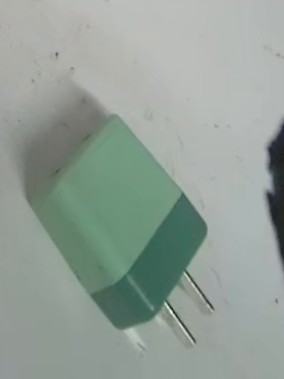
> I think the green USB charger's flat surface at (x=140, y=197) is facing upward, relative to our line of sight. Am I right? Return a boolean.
true
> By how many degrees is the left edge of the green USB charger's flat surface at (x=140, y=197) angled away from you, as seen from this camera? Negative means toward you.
-28
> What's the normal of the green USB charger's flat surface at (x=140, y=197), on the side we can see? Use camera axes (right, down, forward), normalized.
(0.45, -0.28, -0.85)
